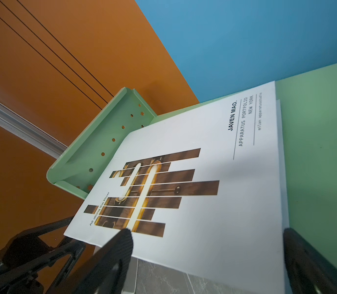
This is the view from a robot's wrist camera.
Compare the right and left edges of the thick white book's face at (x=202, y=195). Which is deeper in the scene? left
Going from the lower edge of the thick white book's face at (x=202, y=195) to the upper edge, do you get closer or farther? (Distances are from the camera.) farther
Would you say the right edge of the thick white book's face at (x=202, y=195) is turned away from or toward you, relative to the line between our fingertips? toward
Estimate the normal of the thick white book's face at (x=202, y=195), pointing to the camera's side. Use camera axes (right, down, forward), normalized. x=-0.64, y=-0.61, z=-0.47
